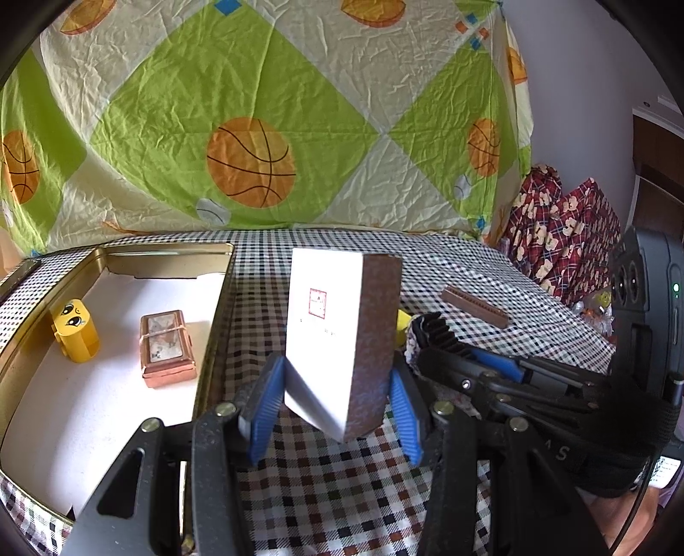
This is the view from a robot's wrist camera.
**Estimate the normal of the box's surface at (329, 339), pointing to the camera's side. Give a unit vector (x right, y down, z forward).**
[-0.62, 0.00, -0.78]

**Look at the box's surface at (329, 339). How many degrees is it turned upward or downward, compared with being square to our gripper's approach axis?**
12 degrees up

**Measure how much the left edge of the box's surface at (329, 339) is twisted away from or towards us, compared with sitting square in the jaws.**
41 degrees away

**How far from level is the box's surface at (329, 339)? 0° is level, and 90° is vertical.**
77 degrees

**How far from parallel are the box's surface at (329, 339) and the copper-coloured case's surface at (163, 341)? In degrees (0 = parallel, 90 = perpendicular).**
78 degrees

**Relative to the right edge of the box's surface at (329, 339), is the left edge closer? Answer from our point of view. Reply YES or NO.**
NO

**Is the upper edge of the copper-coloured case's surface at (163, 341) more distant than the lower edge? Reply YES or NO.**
YES

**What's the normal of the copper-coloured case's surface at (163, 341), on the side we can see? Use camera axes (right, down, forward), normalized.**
[0.17, -0.90, -0.41]

